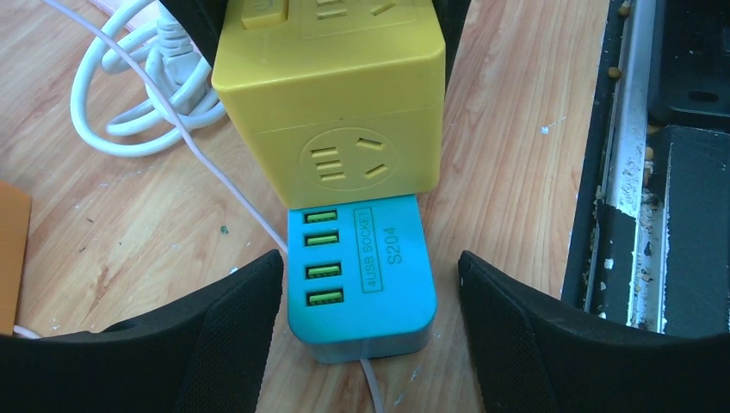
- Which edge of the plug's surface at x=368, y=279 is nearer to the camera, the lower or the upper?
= Lower.
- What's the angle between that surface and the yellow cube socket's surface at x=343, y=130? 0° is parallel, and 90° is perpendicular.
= 85°.
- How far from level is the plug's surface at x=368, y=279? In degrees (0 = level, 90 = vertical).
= 8°.
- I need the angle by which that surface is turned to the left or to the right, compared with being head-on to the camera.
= 3° left.
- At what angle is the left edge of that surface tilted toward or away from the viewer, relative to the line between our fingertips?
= 3° away.
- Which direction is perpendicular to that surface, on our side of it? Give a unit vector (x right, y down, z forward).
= (-0.06, -0.48, -0.87)
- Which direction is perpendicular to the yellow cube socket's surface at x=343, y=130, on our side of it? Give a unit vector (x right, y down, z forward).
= (0.09, 0.83, -0.56)
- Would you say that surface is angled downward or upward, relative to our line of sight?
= Down.
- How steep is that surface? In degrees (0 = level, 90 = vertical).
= 88°.
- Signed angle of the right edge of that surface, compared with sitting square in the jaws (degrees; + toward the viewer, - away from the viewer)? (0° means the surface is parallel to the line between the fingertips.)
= -7
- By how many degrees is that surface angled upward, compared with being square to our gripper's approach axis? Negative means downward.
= -7
